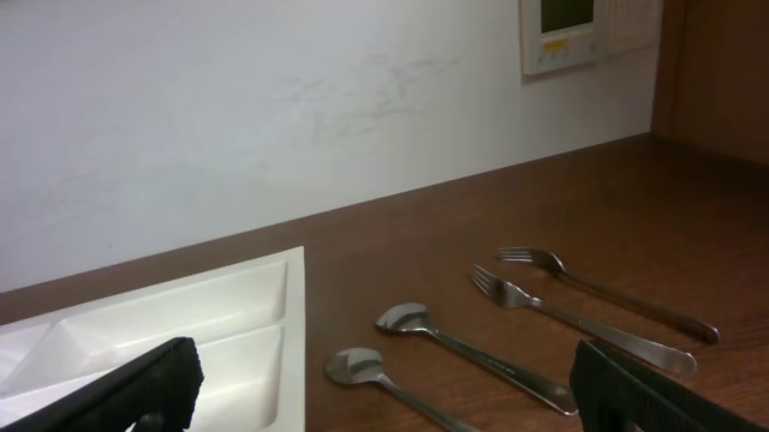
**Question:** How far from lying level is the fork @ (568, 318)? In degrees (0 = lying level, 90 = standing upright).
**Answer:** 0 degrees

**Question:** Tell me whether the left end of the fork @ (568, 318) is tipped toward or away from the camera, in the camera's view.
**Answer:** away from the camera

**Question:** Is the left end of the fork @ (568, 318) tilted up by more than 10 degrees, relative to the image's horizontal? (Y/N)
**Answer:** Y

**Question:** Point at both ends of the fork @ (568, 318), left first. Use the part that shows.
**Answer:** (470, 278) and (696, 369)

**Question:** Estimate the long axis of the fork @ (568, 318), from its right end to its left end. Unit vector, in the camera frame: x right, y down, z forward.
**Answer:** x=-0.67, y=-0.22, z=0.71

